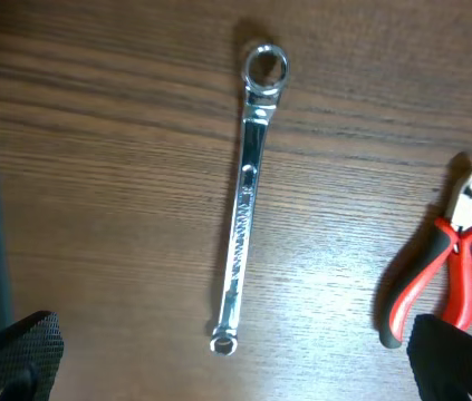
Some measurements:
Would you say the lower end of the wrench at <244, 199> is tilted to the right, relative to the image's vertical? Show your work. Ends: lower <222, 355>; upper <267, 43>
Result: nope
